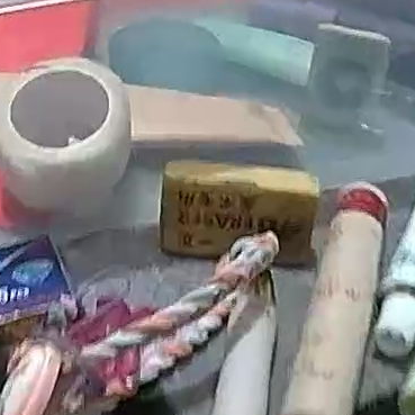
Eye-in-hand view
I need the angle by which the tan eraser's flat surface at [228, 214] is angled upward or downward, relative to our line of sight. 30 degrees down.
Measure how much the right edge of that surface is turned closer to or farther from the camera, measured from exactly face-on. 5 degrees closer.
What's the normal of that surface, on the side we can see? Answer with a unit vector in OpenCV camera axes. x=-0.10, y=0.48, z=-0.87
